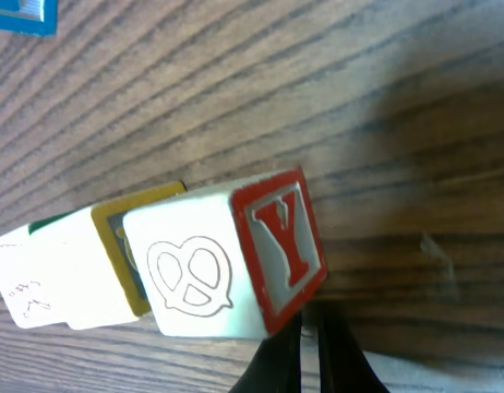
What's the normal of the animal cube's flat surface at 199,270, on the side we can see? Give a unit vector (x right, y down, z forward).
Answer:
[-0.52, 0.21, -0.83]
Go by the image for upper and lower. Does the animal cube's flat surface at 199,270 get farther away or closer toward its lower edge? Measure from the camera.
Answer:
farther away
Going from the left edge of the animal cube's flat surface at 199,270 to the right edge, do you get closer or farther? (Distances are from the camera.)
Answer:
closer
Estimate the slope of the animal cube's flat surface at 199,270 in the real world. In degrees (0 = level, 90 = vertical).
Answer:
4°
